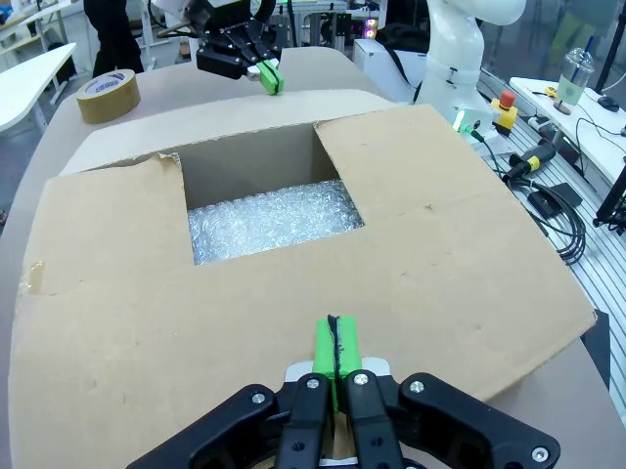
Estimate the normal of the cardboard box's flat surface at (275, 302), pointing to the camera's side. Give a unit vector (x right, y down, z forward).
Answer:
(0.02, -0.68, -0.73)
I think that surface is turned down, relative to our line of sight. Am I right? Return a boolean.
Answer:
false
